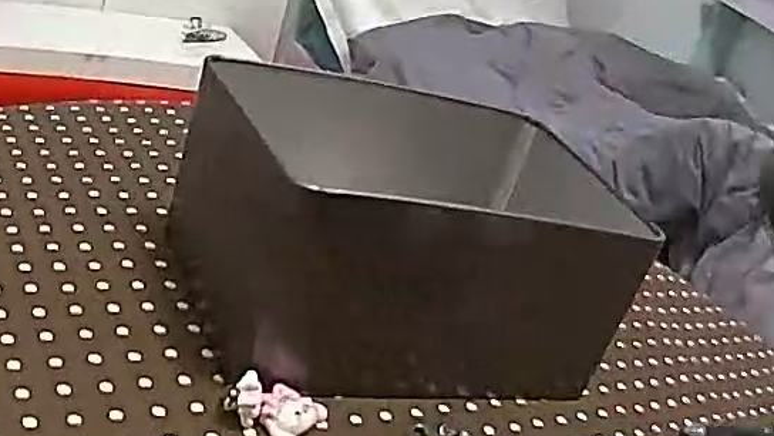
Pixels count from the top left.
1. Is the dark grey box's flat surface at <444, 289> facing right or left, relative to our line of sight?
Right
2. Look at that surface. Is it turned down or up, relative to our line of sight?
Down
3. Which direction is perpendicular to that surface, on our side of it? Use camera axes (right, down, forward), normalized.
(0.41, 0.51, -0.75)
